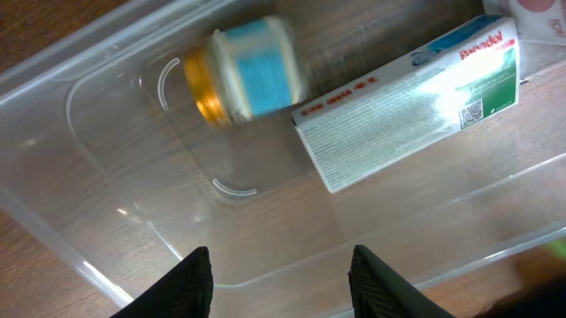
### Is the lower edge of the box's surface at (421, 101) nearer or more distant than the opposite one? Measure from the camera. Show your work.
Normal (right, down, forward): (0.06, 0.46, -0.88)
Result: More distant.

